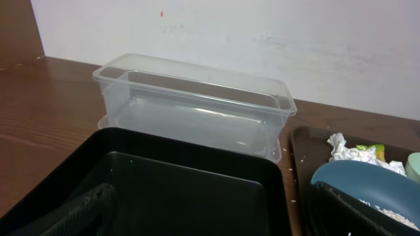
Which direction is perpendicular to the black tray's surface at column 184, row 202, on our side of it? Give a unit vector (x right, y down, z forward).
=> (0.12, -0.84, -0.52)
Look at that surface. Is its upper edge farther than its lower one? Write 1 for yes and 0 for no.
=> 1
